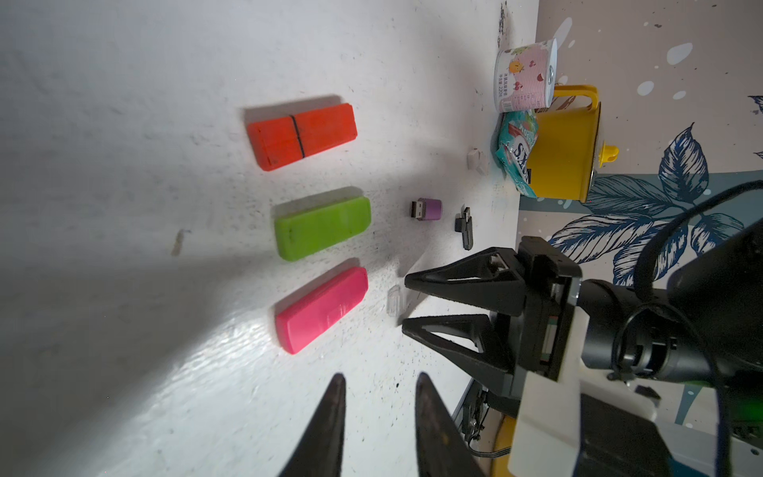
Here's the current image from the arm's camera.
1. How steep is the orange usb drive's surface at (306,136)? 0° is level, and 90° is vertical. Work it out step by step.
Normal (right, down, forward): (0.82, 0.15, -0.55)
Up: (0.82, 0.13, -0.56)
Result: 2 degrees
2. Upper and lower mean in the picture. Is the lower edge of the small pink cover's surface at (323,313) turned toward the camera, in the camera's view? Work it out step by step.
Normal (right, down, forward): (0.80, 0.10, -0.59)
Result: No
